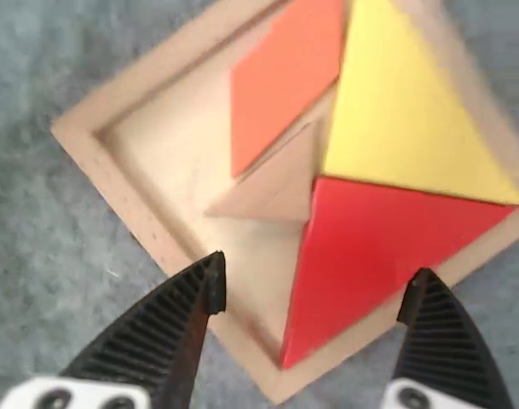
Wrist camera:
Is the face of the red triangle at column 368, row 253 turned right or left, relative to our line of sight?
right
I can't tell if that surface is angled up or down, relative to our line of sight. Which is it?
down
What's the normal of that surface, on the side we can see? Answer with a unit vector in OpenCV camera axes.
[0.07, 0.16, -0.98]
